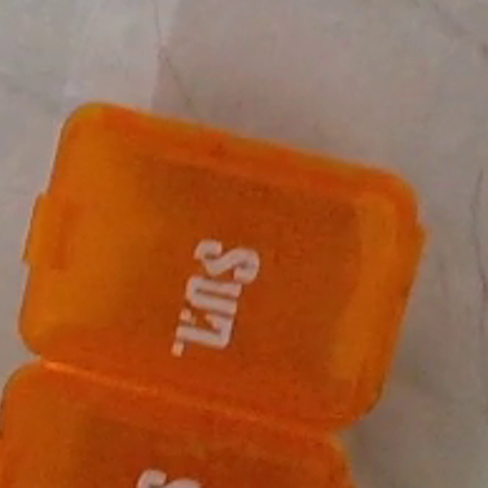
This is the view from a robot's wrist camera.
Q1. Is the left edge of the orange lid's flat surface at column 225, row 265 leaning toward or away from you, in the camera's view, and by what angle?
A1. 0°

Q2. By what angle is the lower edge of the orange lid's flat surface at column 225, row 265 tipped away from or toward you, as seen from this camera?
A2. 6° away

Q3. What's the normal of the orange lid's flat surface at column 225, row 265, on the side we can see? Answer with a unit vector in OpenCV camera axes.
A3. x=0.02, y=0.08, z=-1.00

